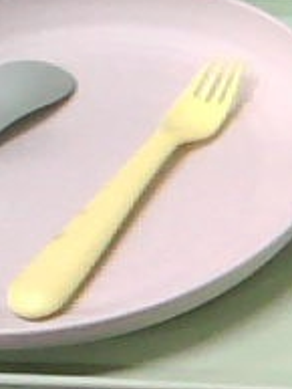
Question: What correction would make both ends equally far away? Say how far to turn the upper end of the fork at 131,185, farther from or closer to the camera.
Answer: turn it closer to the camera by 40°

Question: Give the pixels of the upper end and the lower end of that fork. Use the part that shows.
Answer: 238,59 and 19,316

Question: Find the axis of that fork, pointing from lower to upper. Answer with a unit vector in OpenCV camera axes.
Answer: (0.49, -0.60, 0.63)

